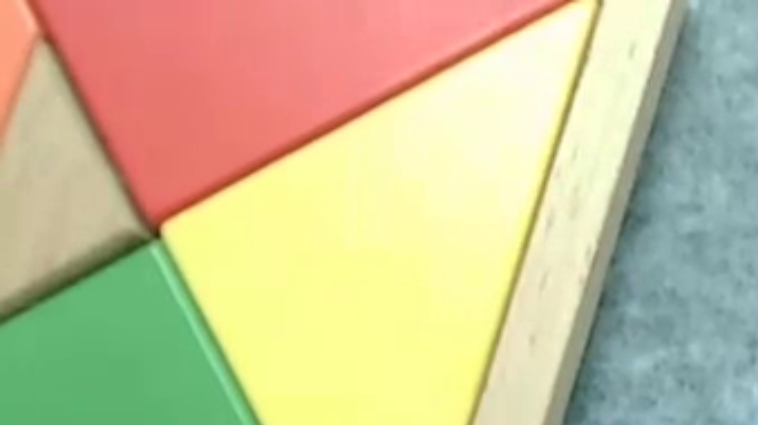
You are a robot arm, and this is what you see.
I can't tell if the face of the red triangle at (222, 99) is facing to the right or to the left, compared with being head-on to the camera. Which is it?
to the left
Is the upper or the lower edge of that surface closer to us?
the lower edge
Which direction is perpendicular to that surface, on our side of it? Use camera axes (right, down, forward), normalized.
[-0.31, -0.43, -0.85]
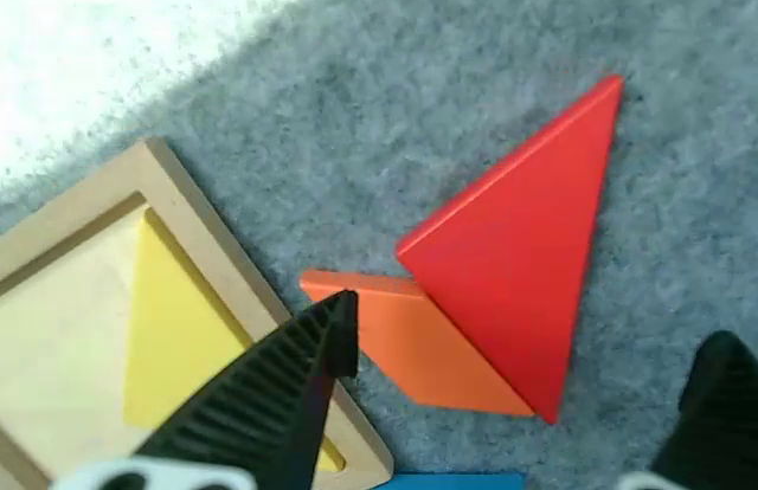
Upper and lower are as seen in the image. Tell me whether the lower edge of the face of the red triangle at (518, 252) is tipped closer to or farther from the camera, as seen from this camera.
farther from the camera
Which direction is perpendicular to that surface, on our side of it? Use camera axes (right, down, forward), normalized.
[-0.11, 0.40, -0.91]
